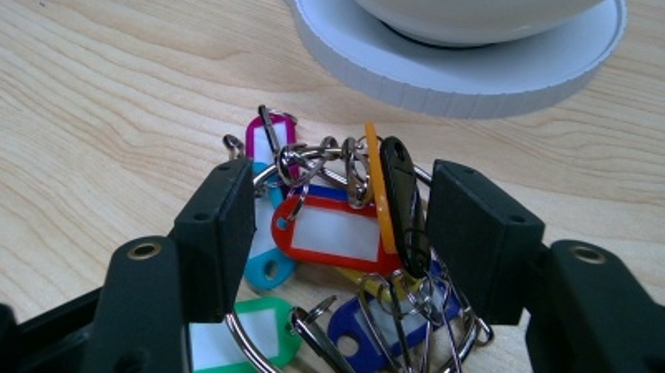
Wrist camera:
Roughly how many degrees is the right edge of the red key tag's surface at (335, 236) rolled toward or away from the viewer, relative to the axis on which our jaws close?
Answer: 0°
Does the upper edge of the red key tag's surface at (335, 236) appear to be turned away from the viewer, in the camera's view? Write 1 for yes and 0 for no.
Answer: 1
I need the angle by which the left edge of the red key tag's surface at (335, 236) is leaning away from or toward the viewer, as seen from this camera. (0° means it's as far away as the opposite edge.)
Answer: 4° toward
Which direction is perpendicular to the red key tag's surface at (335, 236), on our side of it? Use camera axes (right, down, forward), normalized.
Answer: (0.06, -0.28, -0.96)
